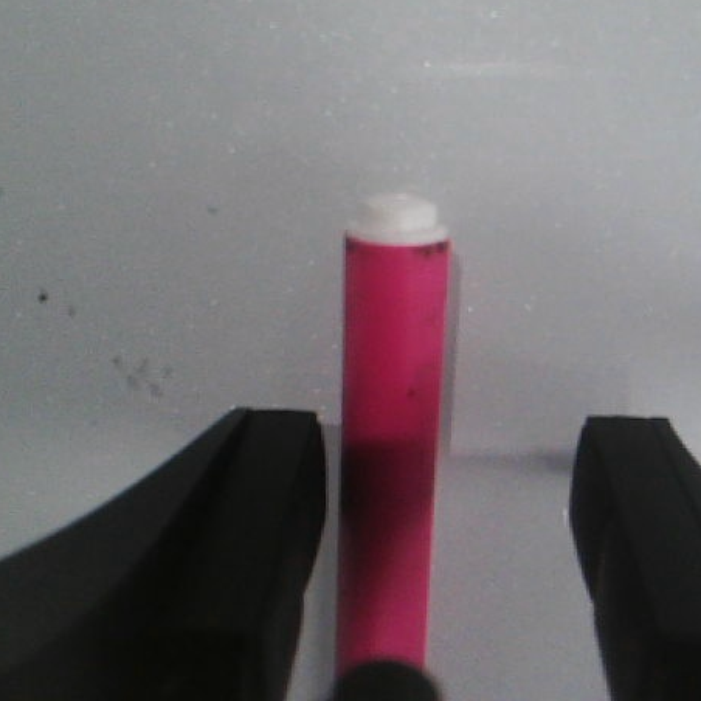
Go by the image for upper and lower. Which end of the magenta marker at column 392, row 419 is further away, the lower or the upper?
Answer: lower
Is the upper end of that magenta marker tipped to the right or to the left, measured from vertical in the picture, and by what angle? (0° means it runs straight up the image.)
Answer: 3 degrees right
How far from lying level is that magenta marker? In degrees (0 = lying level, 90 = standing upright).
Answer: 2 degrees
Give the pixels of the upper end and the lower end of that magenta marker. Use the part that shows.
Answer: column 403, row 194 and column 380, row 672
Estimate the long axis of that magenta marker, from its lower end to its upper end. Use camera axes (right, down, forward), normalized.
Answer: (0.02, -0.94, -0.35)
